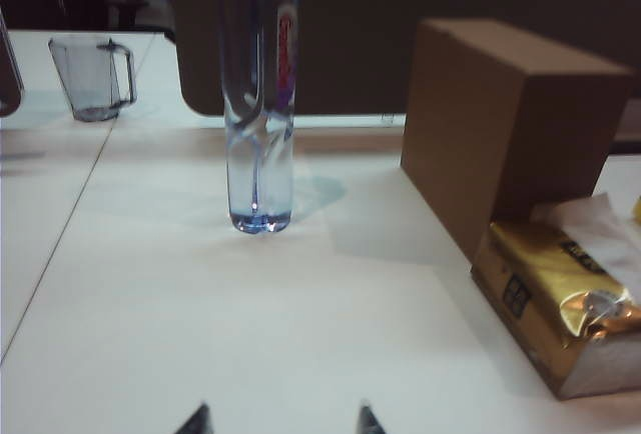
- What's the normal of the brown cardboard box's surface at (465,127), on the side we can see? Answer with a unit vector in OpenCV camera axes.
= (-0.99, 0.07, -0.14)
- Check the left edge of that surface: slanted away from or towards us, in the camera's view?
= Away.
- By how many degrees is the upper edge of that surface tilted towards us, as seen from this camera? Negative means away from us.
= 1
